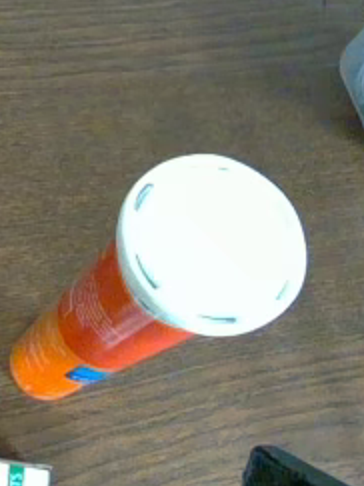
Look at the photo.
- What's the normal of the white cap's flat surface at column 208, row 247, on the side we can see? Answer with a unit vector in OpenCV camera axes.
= (0.37, -0.33, -0.87)
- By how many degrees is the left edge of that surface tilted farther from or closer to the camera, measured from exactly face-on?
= 25° closer
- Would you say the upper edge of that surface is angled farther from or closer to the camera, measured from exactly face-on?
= farther
